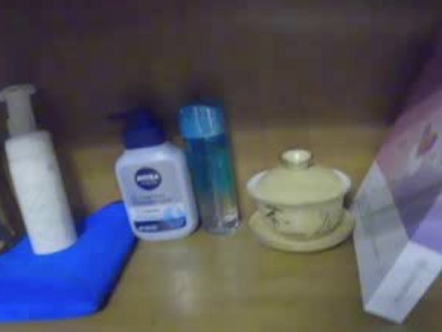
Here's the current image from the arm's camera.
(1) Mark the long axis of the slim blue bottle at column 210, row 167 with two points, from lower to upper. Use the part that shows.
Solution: column 223, row 235 and column 196, row 100
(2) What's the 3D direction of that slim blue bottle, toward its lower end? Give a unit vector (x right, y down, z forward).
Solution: x=0.14, y=0.92, z=0.37
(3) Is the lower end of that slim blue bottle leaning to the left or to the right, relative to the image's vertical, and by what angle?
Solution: Right by 11 deg
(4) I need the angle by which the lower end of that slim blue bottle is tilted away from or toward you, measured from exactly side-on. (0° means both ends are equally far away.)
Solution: Away by 22 deg
